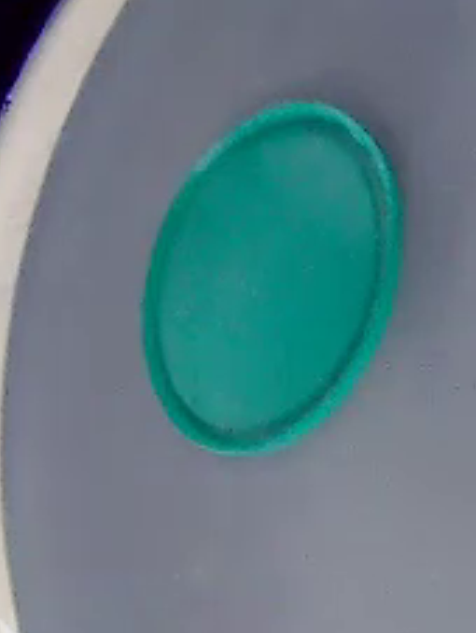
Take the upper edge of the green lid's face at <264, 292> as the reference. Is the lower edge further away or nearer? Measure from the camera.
nearer
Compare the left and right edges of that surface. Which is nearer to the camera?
right
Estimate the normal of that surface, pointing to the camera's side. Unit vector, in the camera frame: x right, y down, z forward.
[-0.57, -0.16, -0.80]
